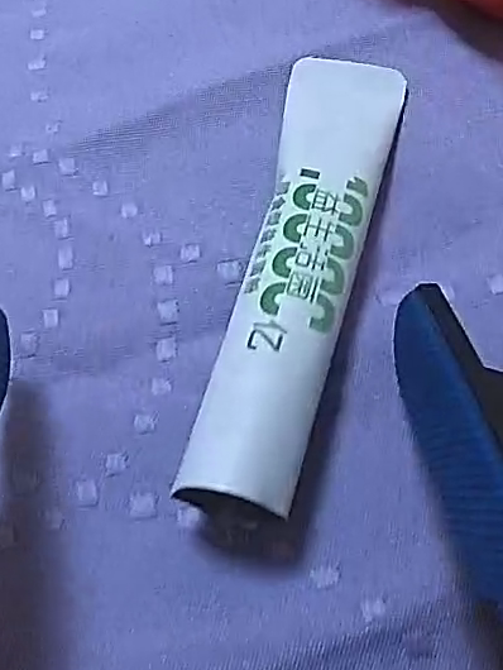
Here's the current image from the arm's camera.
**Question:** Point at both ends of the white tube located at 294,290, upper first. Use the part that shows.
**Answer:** 358,61 and 222,514

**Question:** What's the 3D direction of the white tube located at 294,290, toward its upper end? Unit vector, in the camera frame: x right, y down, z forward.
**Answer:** (0.28, -0.86, 0.42)

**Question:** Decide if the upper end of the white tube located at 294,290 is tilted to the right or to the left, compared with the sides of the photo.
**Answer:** Right.

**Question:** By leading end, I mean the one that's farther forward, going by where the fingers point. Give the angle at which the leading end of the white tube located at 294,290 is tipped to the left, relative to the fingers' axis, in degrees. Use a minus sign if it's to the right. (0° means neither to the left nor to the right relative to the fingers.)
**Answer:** -22

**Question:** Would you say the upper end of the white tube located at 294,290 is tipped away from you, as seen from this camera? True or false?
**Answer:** True.

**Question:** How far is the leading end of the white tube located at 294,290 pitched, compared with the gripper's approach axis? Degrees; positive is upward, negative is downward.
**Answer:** 34

